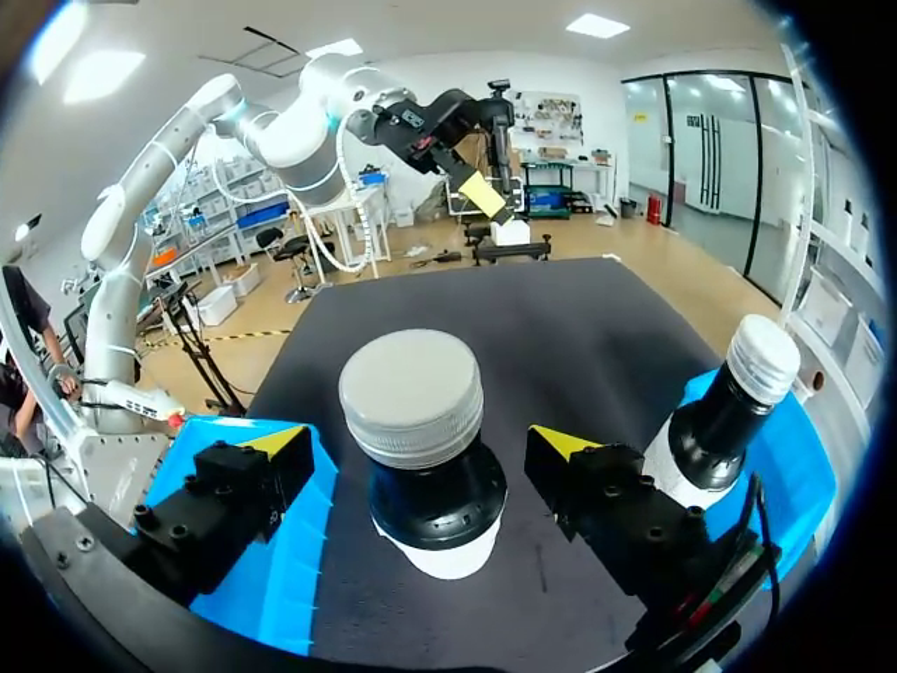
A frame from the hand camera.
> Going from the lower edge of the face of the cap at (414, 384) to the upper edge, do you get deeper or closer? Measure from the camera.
Deeper
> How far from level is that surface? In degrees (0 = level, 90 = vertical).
3°
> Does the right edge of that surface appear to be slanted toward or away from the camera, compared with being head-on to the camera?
Toward
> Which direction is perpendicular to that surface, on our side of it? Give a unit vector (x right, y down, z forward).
[-0.08, -0.77, -0.63]
